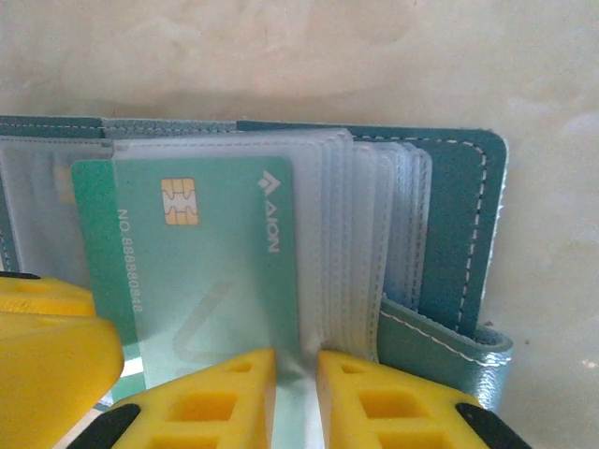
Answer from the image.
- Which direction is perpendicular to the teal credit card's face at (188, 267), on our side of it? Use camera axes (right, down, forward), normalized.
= x=-0.24, y=0.26, z=-0.94
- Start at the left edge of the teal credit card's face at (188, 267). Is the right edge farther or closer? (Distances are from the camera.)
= closer
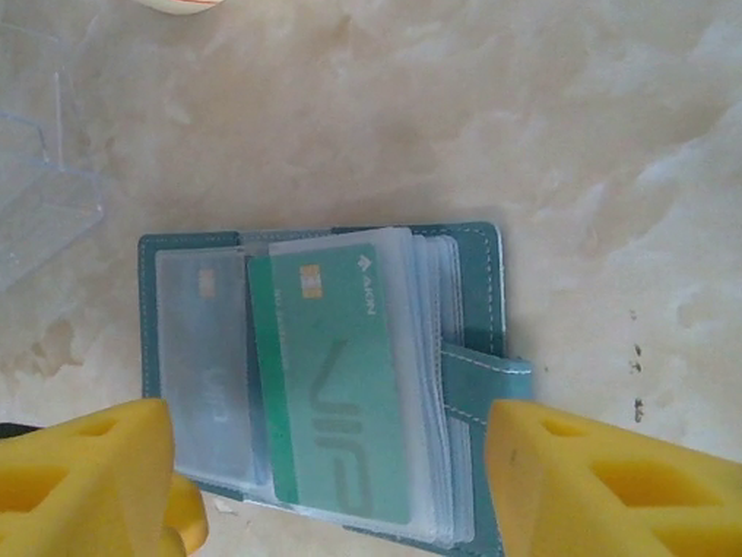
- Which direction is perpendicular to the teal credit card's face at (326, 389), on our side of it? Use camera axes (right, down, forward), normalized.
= x=-0.47, y=0.09, z=-0.88
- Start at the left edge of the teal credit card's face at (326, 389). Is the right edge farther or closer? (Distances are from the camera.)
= closer
